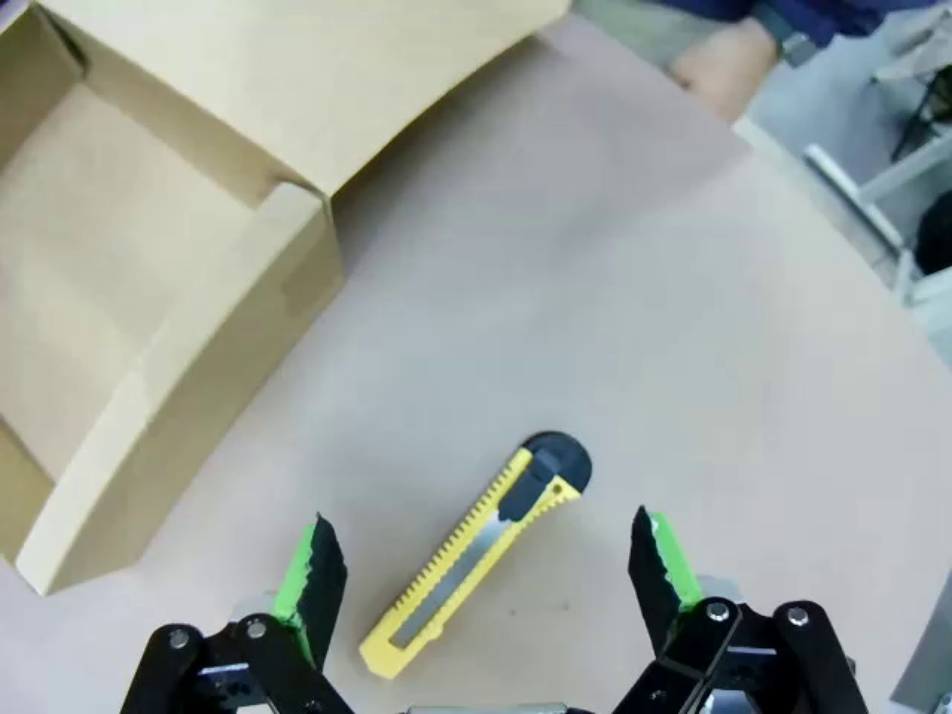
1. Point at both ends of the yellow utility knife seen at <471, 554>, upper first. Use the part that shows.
<570, 435> and <368, 667>
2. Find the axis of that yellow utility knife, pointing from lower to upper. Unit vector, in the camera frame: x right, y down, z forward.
x=0.65, y=-0.73, z=0.20
